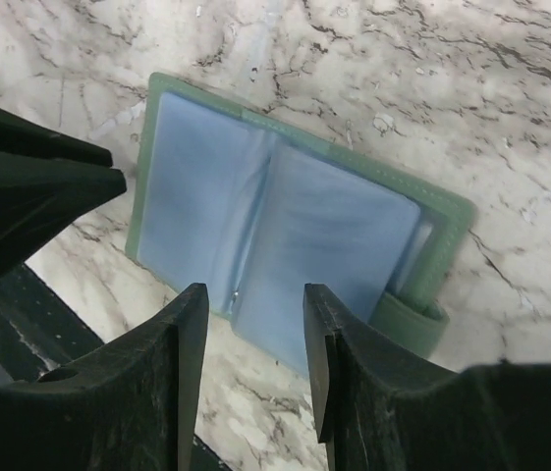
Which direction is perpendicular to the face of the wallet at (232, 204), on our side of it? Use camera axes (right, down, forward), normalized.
[-0.56, 0.18, -0.81]
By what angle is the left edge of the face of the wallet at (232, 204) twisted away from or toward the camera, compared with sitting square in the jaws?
away by 34 deg
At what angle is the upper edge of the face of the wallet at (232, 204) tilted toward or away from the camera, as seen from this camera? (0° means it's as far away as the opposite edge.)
toward by 9 deg
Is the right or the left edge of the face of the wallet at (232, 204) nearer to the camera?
right
